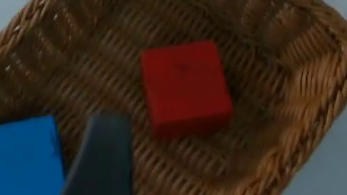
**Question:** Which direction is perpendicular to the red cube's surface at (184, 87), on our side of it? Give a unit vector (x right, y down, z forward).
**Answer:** (0.08, -0.27, -0.96)

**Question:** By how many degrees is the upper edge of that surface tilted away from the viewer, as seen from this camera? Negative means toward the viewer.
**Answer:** 17

